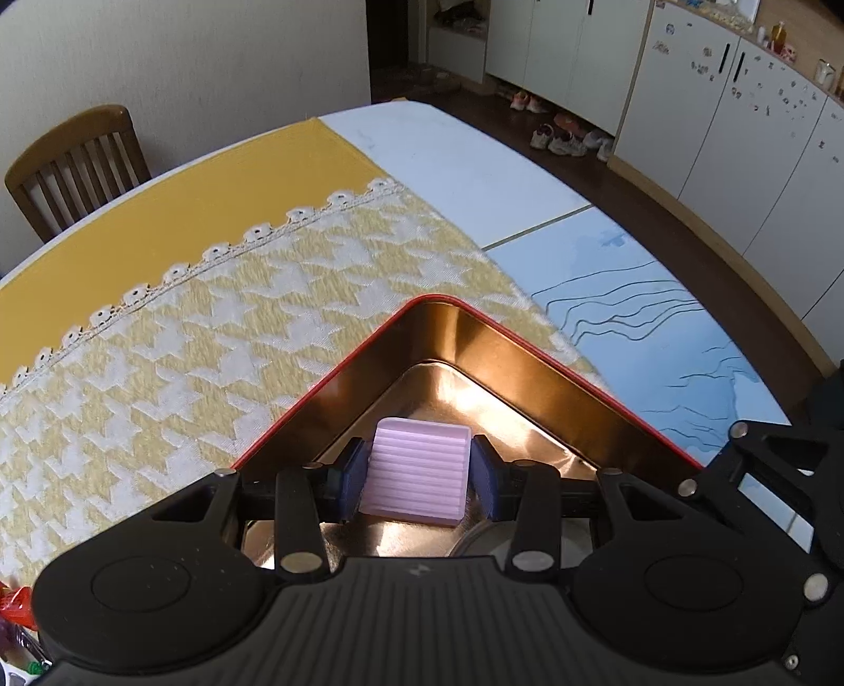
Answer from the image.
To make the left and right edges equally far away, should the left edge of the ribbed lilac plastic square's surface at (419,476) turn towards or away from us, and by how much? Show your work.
Normal (right, down, forward): [-0.07, -0.41, -0.91]
Result: turn it 4° towards us

